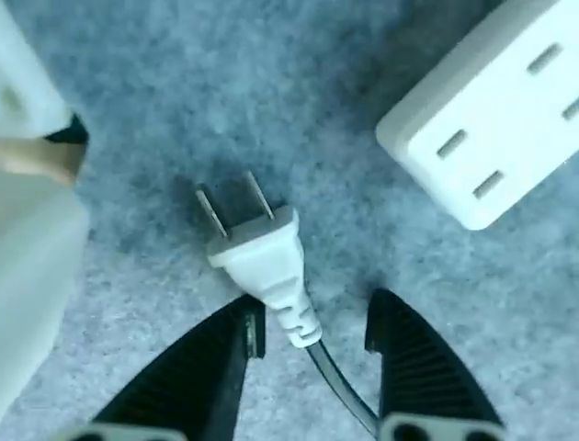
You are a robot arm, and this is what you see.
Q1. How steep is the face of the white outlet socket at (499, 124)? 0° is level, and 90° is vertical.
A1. 3 degrees

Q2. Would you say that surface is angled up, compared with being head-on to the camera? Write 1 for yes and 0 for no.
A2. 0

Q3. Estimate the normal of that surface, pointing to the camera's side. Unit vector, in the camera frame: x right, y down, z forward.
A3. [0.03, 0.42, -0.91]

